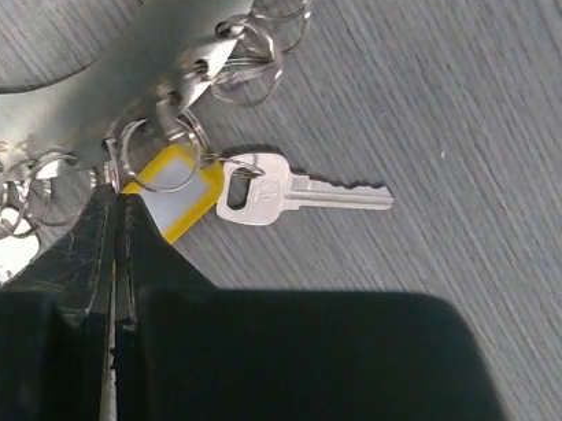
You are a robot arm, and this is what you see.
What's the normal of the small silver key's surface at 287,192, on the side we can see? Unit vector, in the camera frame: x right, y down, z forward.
[0.26, 0.46, -0.85]
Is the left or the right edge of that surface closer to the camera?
the left edge
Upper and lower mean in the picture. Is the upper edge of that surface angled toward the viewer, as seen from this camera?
yes
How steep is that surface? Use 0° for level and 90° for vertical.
3 deg
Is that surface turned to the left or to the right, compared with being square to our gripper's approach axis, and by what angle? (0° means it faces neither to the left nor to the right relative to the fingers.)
to the right by 1 deg
